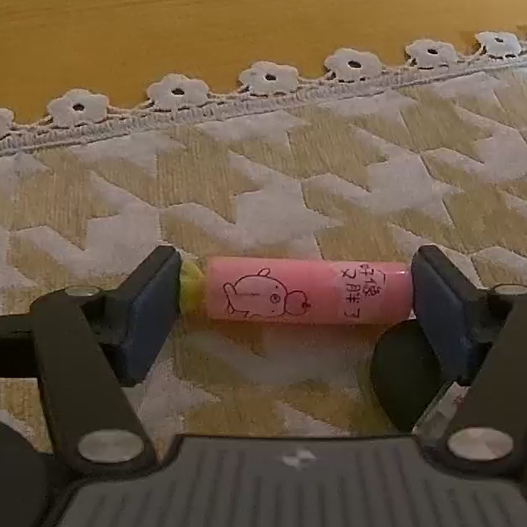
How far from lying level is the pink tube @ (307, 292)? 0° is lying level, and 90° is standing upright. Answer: 7 degrees
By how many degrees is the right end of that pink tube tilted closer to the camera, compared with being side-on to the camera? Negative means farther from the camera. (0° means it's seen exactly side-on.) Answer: 1
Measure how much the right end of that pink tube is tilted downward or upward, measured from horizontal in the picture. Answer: 2 degrees downward
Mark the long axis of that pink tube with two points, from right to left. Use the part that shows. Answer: (411, 295) and (202, 286)
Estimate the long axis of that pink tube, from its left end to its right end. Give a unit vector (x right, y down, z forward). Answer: [0.99, 0.05, -0.09]
